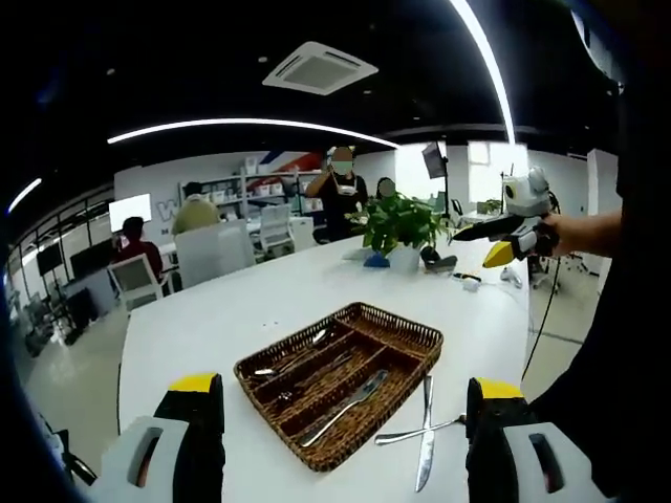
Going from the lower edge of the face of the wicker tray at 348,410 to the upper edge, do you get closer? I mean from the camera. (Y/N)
N
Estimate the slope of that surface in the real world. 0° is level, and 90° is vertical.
1 degree
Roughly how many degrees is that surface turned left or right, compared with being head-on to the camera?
left by 4 degrees
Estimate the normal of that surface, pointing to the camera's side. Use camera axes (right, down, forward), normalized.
[-0.08, -0.96, -0.27]
